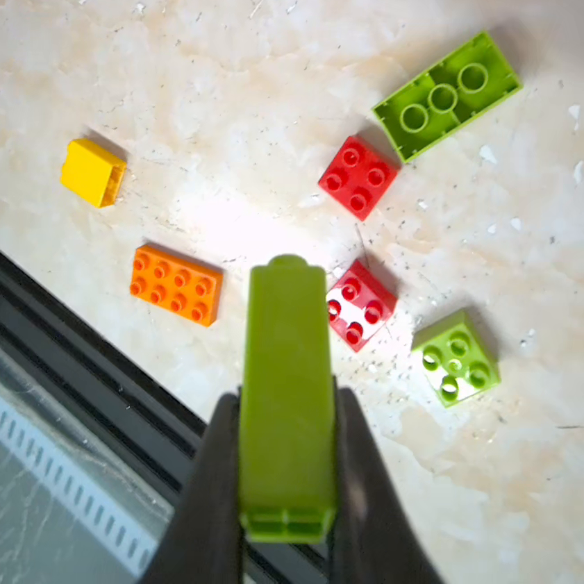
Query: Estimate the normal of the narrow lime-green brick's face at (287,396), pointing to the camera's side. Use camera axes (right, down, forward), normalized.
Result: [0.05, -0.47, -0.88]
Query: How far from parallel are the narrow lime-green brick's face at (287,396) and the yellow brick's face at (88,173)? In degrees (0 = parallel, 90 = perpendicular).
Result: 52°.
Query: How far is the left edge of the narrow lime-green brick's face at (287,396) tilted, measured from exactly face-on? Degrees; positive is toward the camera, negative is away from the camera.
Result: 2
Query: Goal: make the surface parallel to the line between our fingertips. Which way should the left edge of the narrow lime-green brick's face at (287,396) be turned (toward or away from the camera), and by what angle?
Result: Turn it away from the camera by 2°.
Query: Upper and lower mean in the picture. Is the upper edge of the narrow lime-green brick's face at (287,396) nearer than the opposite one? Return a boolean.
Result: False
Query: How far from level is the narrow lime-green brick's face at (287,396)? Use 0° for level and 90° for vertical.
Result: 52°.
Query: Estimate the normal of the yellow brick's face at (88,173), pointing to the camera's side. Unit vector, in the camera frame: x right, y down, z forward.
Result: [-0.33, 0.32, -0.89]
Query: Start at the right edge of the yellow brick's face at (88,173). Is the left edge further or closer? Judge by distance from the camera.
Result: Further.
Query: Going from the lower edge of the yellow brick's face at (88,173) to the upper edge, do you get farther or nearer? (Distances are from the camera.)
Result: Nearer.
